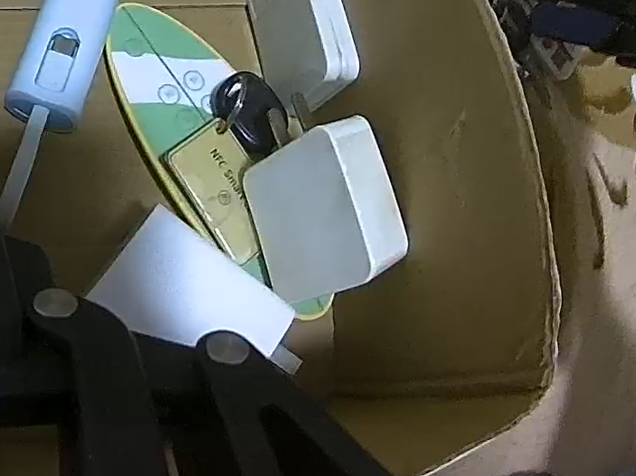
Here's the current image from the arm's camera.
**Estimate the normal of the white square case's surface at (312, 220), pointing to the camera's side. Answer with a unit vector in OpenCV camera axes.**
(-0.59, 0.28, -0.76)

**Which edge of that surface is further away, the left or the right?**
Left

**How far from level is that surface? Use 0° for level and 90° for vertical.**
70 degrees

